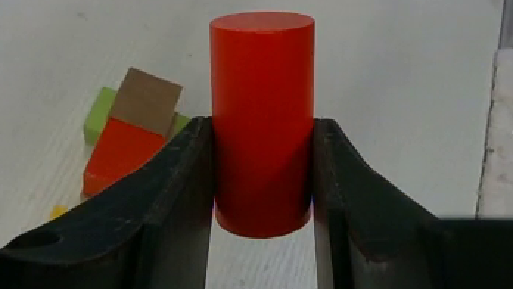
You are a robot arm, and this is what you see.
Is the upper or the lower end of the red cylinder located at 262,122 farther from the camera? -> Lower.
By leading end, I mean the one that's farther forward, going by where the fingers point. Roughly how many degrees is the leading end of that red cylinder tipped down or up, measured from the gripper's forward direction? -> Up by 58°.
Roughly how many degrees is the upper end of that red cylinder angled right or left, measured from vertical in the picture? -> Left by 2°.
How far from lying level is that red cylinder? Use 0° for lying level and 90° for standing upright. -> 44°.
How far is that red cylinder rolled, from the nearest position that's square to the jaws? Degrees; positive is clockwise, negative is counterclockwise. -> -2
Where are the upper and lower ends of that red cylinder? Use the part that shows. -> 258,12 and 265,236
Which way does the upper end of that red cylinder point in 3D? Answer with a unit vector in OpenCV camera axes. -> x=-0.04, y=-0.91, z=-0.40
